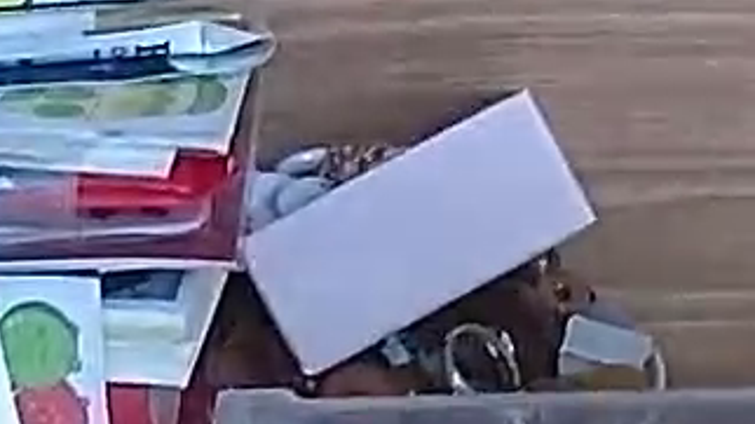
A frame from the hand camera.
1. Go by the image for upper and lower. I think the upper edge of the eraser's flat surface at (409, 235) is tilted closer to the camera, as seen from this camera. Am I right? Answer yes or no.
yes
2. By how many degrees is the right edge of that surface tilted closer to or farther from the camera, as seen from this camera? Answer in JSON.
{"direction": "closer", "degrees": 1}
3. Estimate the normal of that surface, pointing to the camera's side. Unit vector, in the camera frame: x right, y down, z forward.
x=-0.03, y=0.13, z=-0.99
